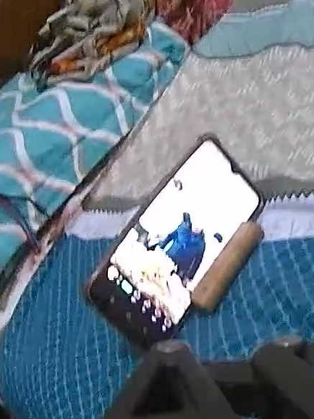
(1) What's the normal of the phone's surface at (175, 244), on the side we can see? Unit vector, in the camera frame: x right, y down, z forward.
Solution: (0.31, -0.13, -0.94)
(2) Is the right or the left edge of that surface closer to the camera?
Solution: The left edge.
